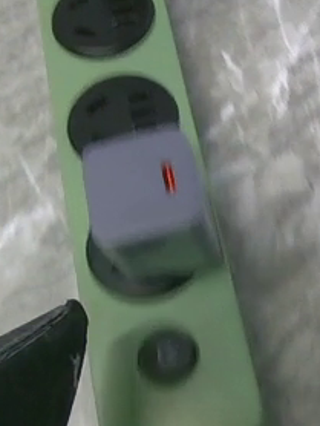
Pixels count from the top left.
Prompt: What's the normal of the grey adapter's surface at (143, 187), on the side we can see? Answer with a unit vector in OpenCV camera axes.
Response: x=-0.18, y=-0.39, z=-0.91

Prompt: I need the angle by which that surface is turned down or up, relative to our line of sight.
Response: 26 degrees up.

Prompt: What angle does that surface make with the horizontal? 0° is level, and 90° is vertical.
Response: 1 degree.

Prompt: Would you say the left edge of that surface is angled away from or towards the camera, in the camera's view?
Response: Away.

